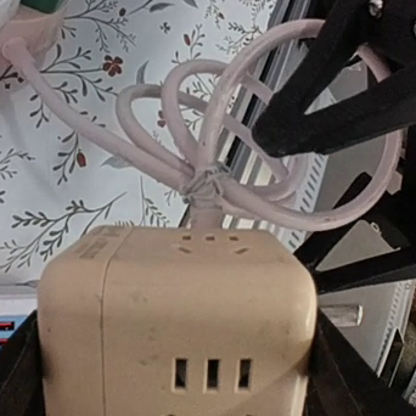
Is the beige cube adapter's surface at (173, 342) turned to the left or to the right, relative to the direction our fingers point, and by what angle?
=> left by 1°
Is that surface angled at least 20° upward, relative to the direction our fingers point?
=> yes
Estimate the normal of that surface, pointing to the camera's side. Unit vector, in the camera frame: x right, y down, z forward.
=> x=0.07, y=0.03, z=-1.00
